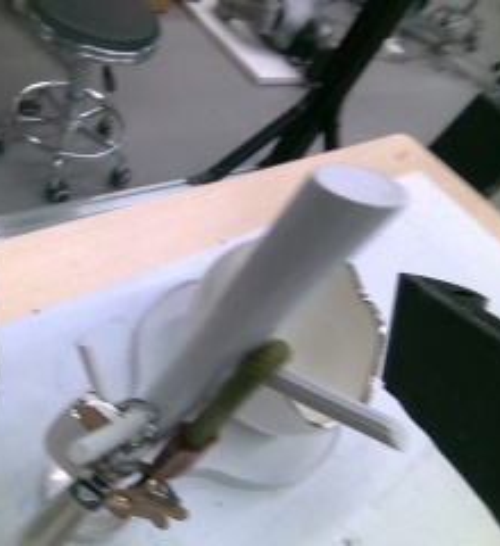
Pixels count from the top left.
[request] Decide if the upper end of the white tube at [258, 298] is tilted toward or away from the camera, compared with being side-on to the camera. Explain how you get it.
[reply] Ends: upper [372, 165]; lower [151, 422]
Axis, lower to upper (right, down, forward): (0.47, -0.60, -0.65)
Result: Toward.
